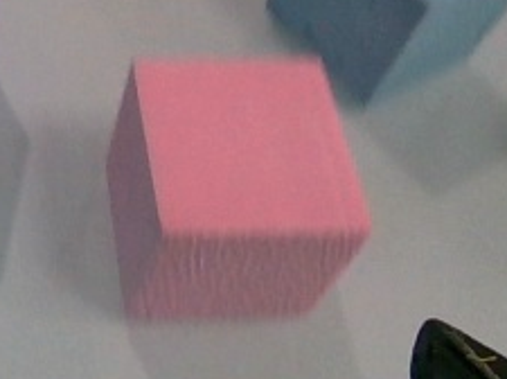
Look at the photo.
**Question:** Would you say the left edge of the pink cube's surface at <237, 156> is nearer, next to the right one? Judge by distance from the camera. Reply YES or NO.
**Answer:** YES

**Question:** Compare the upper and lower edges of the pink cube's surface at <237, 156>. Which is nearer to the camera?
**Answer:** lower

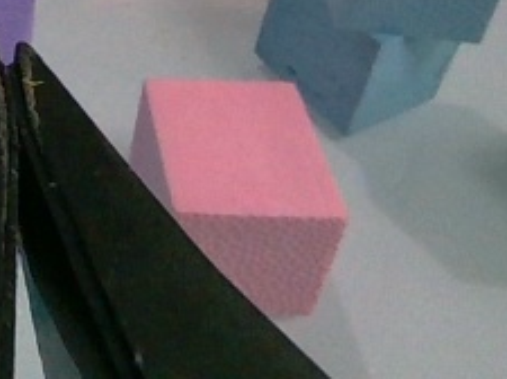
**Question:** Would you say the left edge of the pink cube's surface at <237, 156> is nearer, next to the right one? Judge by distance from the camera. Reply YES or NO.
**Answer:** YES

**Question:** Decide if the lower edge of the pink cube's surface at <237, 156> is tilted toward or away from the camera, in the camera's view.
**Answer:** toward

